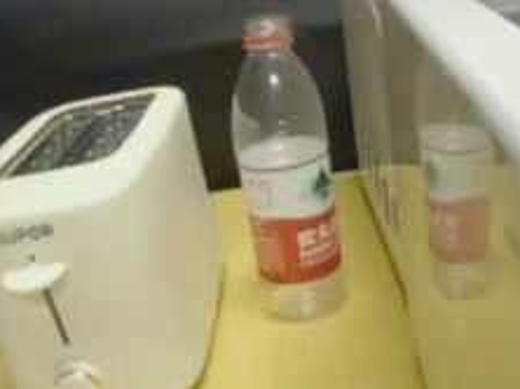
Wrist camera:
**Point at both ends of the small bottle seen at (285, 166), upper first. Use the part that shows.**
(268, 14) and (308, 318)

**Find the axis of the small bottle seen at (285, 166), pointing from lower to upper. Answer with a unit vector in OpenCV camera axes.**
[-0.14, -0.96, -0.25]

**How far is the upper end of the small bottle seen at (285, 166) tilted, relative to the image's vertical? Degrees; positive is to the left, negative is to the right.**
7

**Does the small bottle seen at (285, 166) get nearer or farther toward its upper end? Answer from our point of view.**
Nearer.

